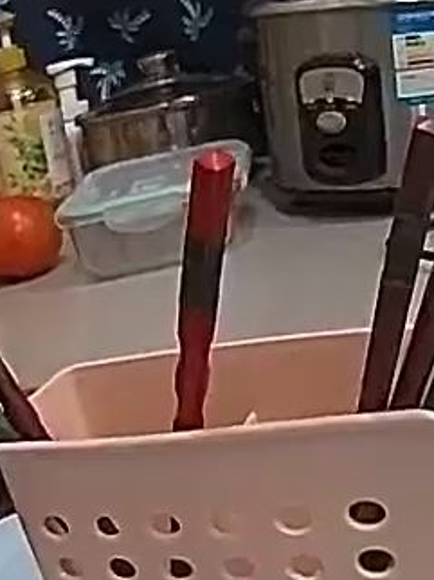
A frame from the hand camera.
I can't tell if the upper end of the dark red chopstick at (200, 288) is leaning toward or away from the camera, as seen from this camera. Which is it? Toward.
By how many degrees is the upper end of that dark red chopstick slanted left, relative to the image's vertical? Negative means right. -6
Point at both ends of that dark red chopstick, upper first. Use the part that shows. (217, 148) and (188, 429)
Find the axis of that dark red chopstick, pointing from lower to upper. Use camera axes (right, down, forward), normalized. x=0.06, y=-0.75, z=-0.66
